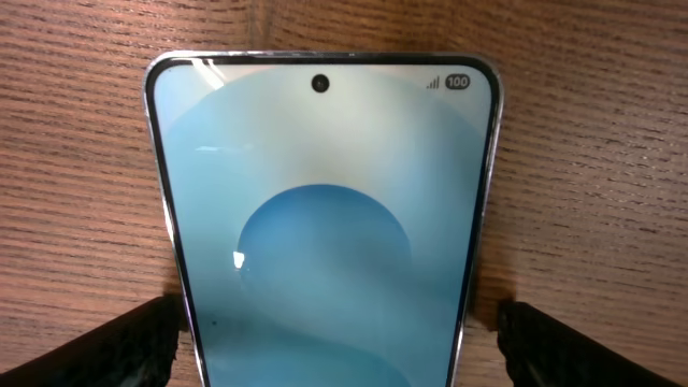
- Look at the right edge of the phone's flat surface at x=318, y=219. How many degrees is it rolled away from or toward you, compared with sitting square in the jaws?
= 1° away
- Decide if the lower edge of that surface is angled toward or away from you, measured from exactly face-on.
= away
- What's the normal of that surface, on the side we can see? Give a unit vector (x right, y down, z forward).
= [0.01, 0.37, -0.93]
